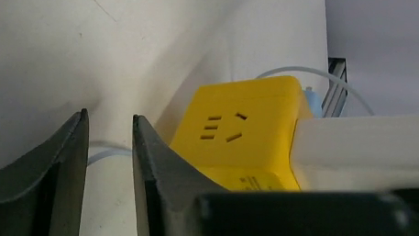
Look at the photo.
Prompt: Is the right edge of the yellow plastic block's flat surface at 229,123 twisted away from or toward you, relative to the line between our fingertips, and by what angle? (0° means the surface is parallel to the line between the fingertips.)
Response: 31° toward

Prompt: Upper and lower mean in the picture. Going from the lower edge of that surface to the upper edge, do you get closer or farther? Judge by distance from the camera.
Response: Farther

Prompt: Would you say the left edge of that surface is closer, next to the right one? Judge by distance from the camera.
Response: No

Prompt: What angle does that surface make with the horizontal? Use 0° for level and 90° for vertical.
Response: 82°

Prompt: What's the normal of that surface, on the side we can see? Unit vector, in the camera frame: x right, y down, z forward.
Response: x=-0.38, y=-0.67, z=-0.63

